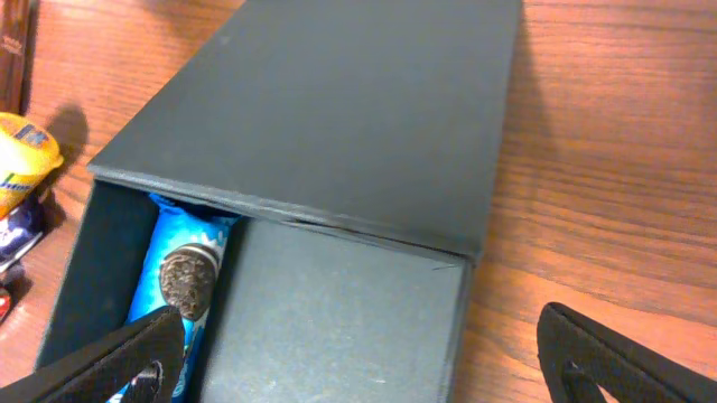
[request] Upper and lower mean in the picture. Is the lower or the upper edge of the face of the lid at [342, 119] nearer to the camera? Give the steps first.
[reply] Normal (right, down, forward): [-0.14, -0.58, -0.80]
Result: Lower
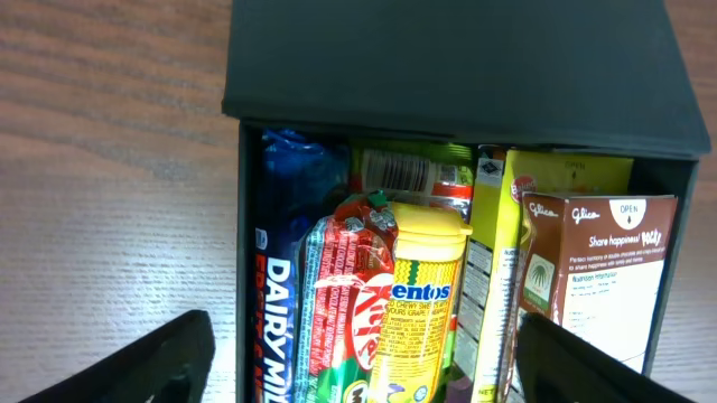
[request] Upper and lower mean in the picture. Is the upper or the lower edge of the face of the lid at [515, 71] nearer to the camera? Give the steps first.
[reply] Normal (right, down, forward): [0.21, -0.27, -0.94]
Result: Lower
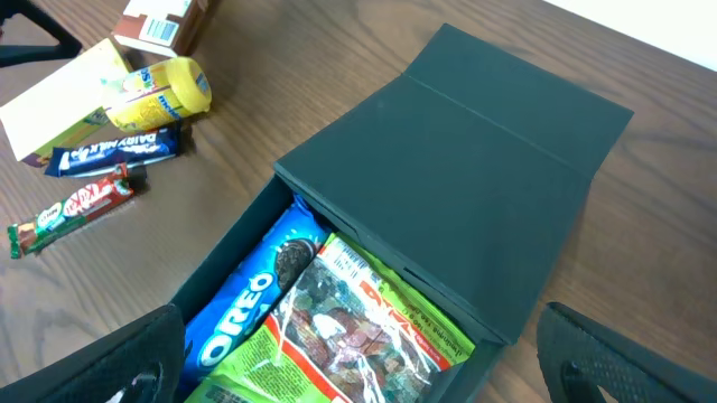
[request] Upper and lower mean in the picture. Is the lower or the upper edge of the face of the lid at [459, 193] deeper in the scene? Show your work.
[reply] Normal (right, down, forward): [0.14, -0.61, -0.78]
Result: Upper
